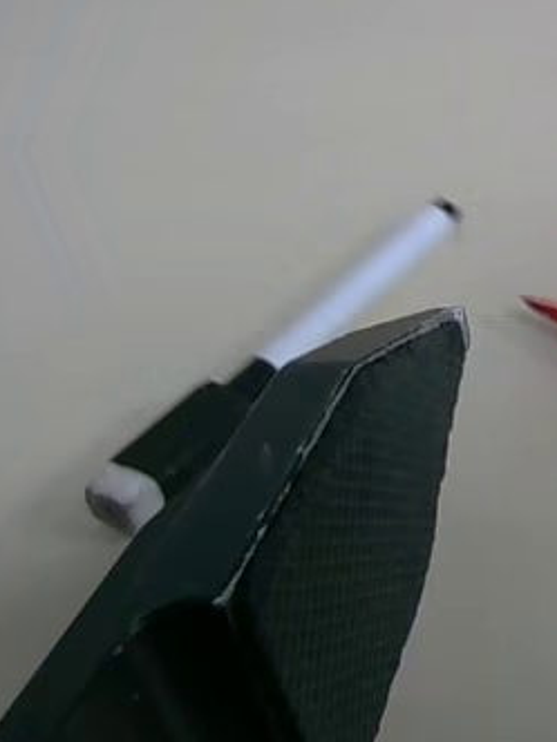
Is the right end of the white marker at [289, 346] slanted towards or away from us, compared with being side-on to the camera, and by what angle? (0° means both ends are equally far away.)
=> 33 deg away
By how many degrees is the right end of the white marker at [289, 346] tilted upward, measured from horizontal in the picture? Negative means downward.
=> 40
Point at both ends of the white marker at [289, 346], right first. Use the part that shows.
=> [456, 207] and [91, 510]
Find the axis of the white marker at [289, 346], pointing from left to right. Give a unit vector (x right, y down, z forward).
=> [0.64, -0.59, 0.50]
